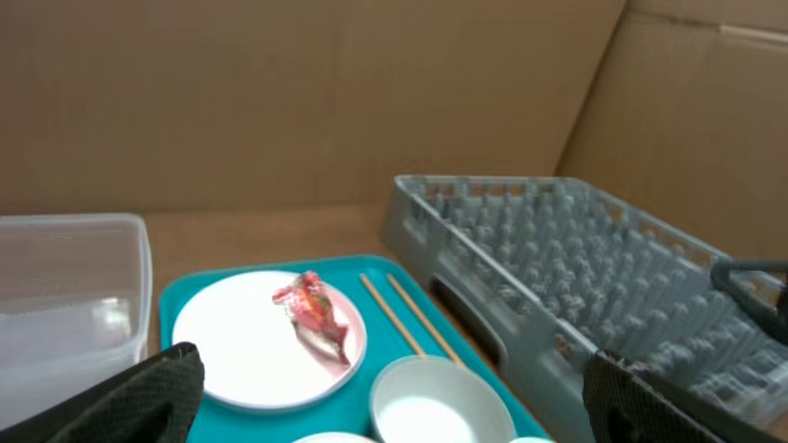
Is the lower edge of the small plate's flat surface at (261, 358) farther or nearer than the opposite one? nearer
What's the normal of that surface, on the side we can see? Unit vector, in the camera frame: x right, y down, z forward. x=0.24, y=-0.87, z=-0.43
